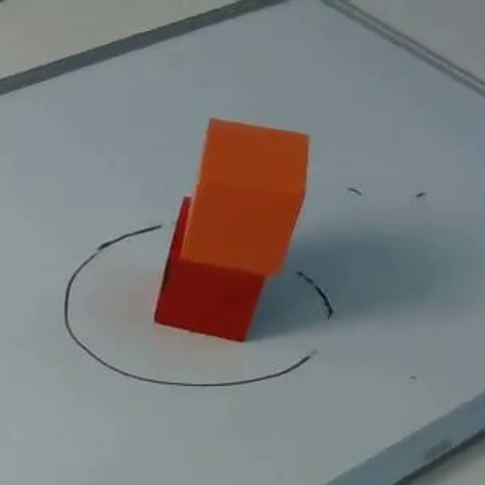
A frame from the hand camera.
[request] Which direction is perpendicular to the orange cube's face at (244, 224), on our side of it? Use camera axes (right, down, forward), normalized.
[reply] [-0.06, 0.56, -0.82]
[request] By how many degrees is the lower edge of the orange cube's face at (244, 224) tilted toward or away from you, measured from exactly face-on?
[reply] 33 deg away.
